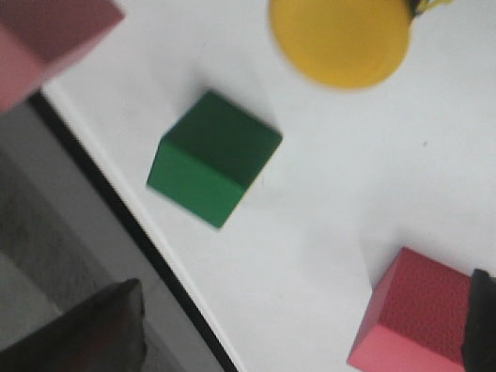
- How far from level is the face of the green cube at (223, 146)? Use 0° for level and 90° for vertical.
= 89°
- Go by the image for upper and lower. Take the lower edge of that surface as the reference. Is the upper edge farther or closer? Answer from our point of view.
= Farther
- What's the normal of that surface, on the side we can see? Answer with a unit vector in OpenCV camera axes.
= x=0.29, y=-0.52, z=-0.80
